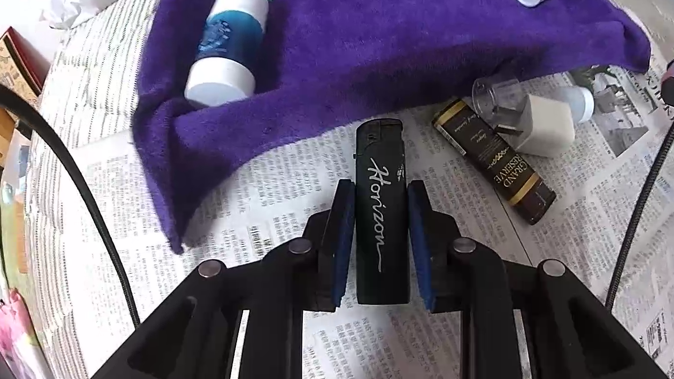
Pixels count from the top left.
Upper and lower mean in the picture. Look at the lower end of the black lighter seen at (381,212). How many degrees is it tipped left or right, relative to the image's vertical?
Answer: Right by 1 degree.
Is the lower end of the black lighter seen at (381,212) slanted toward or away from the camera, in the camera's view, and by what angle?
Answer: Toward by 10 degrees.
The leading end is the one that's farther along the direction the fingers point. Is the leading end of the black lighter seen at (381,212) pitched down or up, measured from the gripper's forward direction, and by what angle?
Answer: Up by 47 degrees.
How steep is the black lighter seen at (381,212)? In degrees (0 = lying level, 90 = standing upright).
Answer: 2 degrees.
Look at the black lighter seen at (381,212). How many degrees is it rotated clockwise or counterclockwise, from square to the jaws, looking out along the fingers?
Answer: Counterclockwise by 1 degree.
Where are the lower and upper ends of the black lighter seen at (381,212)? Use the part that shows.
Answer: (383,305) and (379,118)
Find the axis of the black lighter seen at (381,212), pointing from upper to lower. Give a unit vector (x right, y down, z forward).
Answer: x=-0.03, y=0.97, z=-0.23
